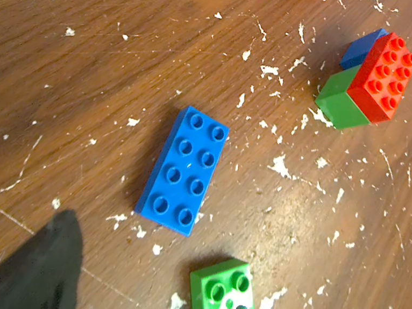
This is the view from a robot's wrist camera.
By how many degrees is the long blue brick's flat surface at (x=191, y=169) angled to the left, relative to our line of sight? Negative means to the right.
-19
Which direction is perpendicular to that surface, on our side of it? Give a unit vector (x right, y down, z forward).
x=0.36, y=-0.04, z=-0.93
